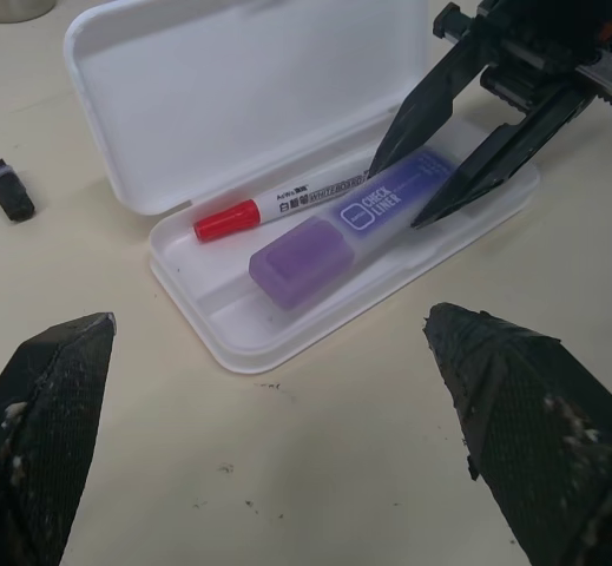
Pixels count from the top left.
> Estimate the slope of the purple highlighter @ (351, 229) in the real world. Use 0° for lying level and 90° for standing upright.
7 degrees
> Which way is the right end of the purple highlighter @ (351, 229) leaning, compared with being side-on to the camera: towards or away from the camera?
away
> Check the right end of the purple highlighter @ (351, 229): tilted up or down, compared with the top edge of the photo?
up
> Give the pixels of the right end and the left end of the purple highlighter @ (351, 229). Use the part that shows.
(446, 155) and (265, 295)
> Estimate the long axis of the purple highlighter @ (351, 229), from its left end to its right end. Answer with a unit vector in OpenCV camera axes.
x=0.73, y=-0.58, z=0.37
